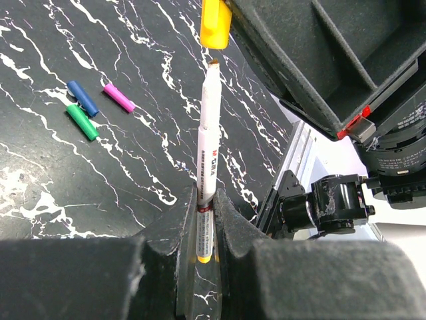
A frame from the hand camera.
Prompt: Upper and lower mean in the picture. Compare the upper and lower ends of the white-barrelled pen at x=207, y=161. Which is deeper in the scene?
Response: Lower

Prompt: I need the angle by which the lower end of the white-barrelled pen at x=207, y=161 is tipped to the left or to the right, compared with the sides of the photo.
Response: Left by 3 deg

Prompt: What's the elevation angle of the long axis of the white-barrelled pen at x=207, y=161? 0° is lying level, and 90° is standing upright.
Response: 42 deg

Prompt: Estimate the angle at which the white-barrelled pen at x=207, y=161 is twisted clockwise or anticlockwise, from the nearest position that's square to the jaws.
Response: Clockwise by 3 deg

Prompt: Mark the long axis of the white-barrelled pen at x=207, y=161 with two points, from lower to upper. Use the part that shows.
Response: x=202, y=262 and x=212, y=59

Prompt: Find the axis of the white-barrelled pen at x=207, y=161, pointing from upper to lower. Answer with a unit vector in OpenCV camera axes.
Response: (-0.05, 0.82, 0.57)

